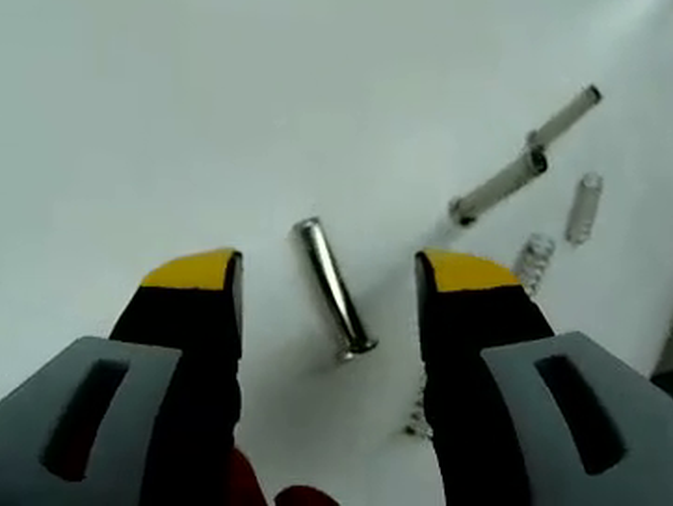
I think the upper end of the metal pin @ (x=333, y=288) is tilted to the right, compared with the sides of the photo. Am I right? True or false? False.
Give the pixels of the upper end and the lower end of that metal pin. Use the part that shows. (x=306, y=219) and (x=360, y=355)
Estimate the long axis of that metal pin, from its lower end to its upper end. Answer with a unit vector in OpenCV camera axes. [-0.36, -0.91, 0.21]
